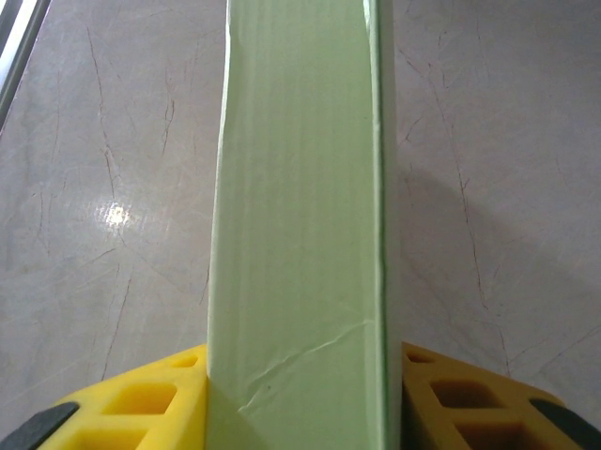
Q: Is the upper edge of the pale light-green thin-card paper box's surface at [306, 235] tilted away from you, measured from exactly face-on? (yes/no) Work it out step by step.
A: Normal (right, down, forward): x=-0.08, y=-0.22, z=-0.97
Result: Yes.
